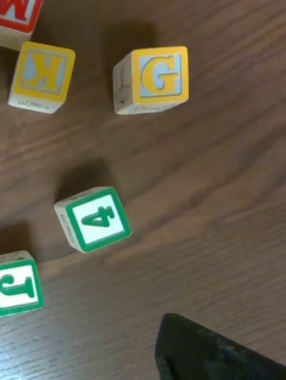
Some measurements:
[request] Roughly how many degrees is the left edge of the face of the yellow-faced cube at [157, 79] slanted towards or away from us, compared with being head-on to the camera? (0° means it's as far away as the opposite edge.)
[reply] 24 deg towards.
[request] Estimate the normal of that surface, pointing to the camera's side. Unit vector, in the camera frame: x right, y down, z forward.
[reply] (0.39, -0.01, -0.92)
